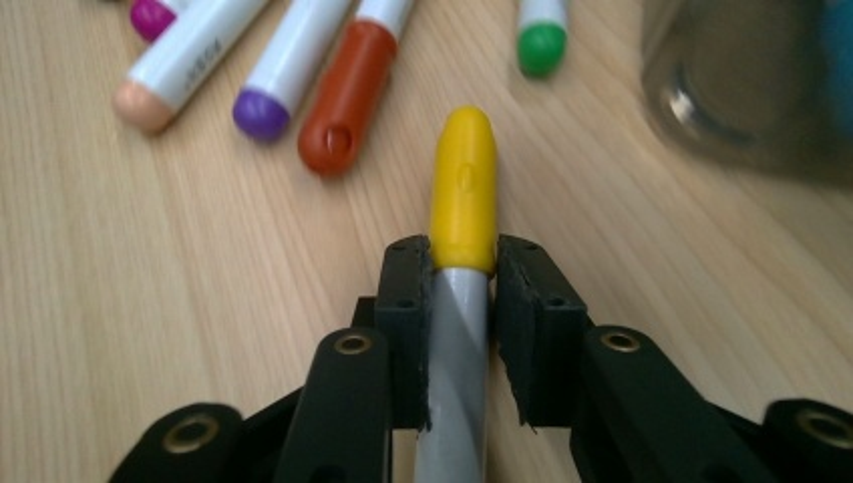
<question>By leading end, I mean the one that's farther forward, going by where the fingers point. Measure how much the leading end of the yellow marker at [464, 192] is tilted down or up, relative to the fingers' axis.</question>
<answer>up by 52 degrees</answer>
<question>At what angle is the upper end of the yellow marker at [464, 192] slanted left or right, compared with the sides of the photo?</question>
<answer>0 degrees</answer>
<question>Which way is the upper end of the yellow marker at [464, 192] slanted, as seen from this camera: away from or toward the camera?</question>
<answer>away from the camera</answer>
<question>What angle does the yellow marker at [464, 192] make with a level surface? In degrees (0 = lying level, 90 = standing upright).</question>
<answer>0 degrees</answer>
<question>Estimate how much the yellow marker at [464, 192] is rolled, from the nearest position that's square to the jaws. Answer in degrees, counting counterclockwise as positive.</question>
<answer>-2</answer>
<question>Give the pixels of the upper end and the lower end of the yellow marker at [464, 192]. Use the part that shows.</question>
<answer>[464, 107] and [464, 274]</answer>
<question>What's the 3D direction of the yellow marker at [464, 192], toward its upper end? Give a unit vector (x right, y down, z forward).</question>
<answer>[0.03, -0.94, 0.35]</answer>
